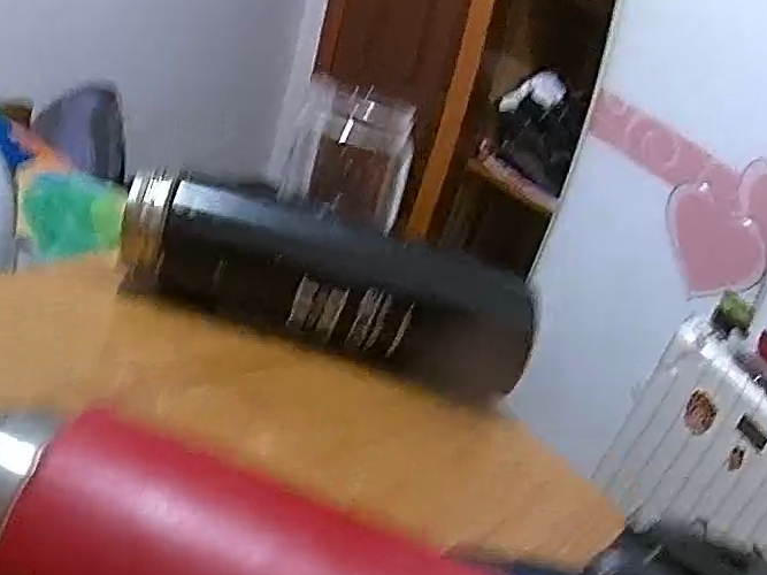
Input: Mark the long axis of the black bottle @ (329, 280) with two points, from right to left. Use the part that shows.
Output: (526, 362) and (123, 217)
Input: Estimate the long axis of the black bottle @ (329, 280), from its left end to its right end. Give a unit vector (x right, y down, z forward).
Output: x=0.93, y=0.32, z=0.19
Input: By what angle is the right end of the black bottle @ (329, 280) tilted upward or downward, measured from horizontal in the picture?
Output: down by 20°
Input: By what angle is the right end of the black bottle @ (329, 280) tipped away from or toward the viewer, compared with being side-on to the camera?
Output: away by 7°
